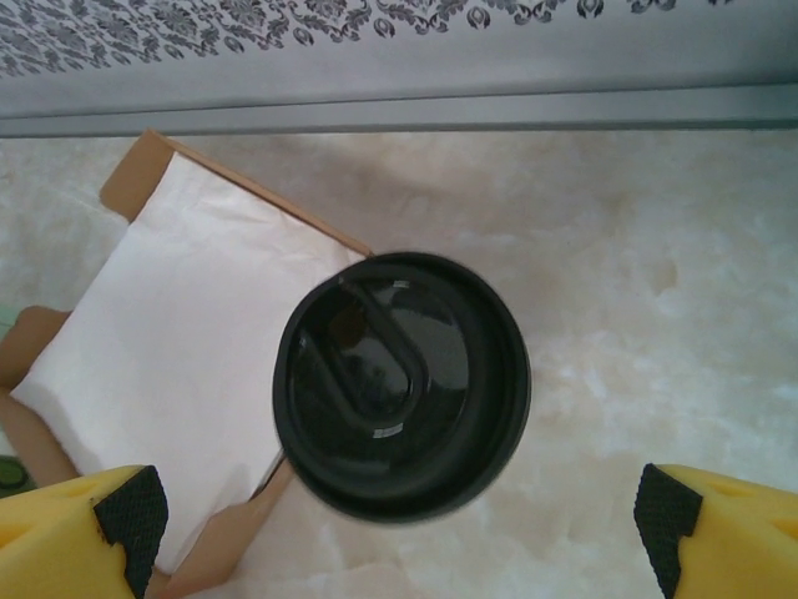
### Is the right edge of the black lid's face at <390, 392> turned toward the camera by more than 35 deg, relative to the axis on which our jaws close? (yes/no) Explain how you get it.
Normal (right, down, forward): (-0.41, -0.25, -0.88)
Line between the fingertips: (1.00, 0.00, 0.00)
Result: No.

